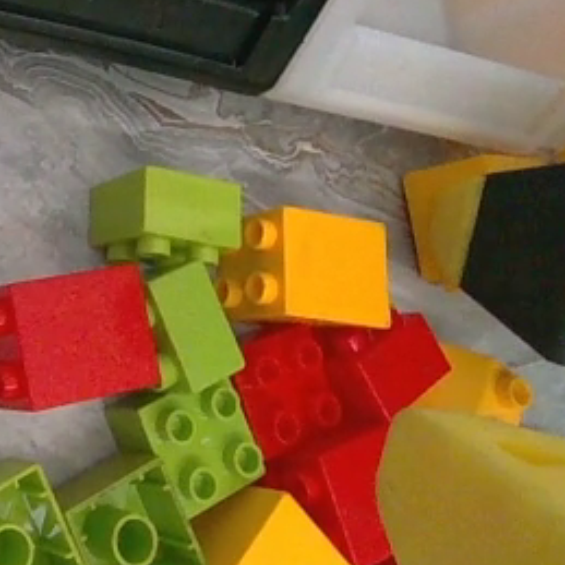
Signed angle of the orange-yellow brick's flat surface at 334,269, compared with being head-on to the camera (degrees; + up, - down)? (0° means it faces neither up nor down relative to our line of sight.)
10
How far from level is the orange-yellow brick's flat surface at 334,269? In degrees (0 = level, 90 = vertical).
1 degree.
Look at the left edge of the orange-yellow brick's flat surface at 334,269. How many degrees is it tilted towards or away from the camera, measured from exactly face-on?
43 degrees towards the camera.
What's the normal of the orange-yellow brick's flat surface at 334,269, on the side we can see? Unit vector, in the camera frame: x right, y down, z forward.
[0.64, -0.11, -0.76]
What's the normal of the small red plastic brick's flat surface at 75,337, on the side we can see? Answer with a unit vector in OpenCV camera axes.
[0.64, -0.12, -0.76]
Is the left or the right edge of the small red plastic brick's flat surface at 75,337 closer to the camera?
The left edge.
